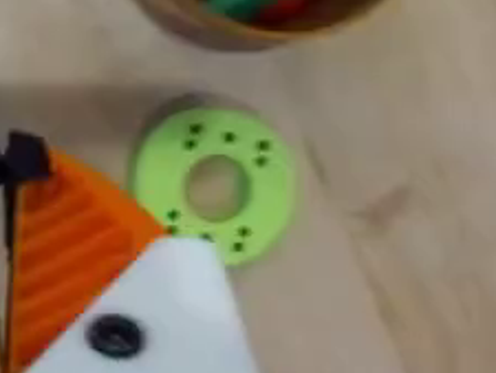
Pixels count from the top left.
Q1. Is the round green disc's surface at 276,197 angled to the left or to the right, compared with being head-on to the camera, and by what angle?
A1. 21° right

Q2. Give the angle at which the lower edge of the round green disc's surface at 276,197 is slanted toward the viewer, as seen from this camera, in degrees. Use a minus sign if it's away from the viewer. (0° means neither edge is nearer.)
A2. -7

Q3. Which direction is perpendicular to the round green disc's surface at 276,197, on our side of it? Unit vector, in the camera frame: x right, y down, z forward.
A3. [0.32, 0.11, -0.94]

